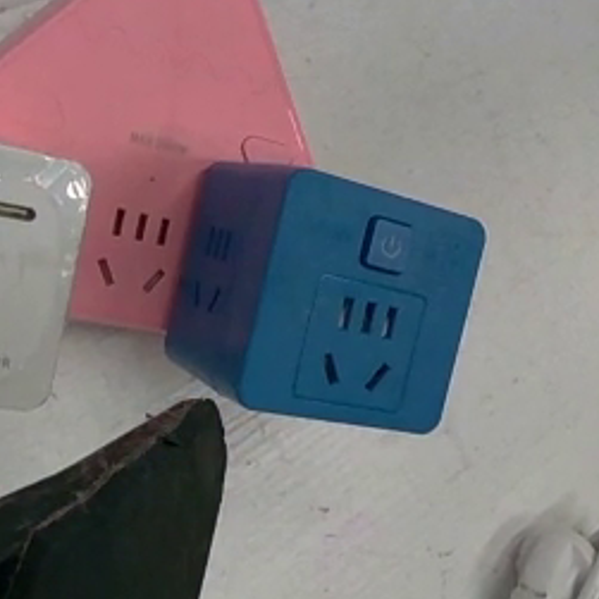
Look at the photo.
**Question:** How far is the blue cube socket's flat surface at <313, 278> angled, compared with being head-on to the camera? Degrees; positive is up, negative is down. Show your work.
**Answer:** Normal (right, down, forward): x=0.41, y=0.13, z=-0.90
Result: -7

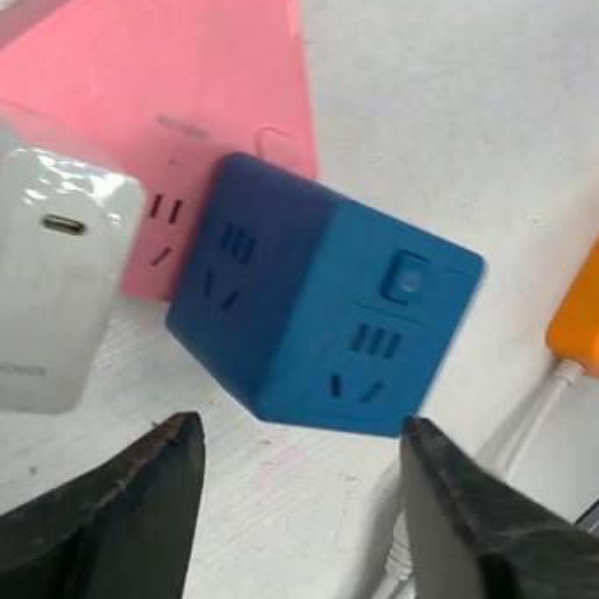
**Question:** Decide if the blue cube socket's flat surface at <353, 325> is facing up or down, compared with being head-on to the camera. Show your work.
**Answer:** Normal (right, down, forward): x=0.52, y=0.34, z=-0.78
Result: down

